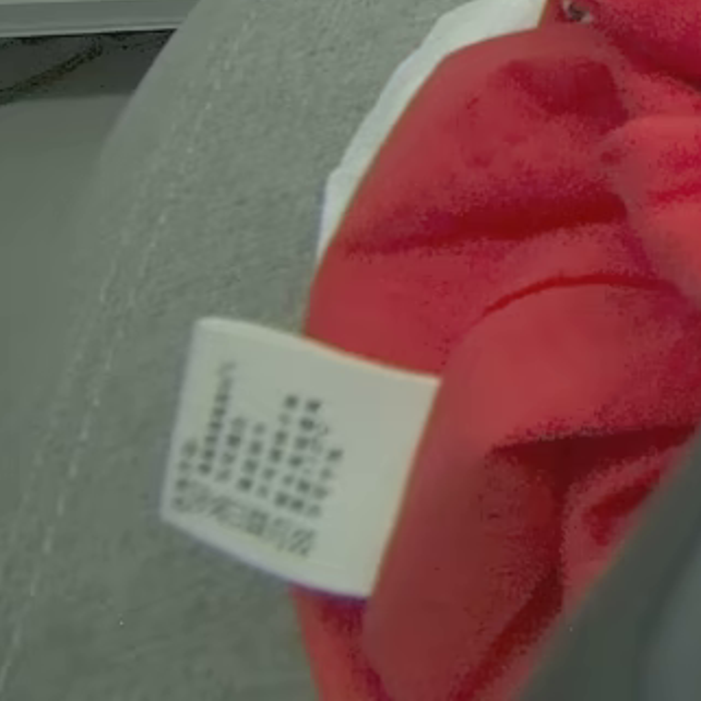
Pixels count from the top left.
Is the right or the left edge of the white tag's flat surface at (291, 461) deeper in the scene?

the left edge

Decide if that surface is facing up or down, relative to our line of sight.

down

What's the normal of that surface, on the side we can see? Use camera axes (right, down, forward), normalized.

[-0.67, 0.10, -0.74]

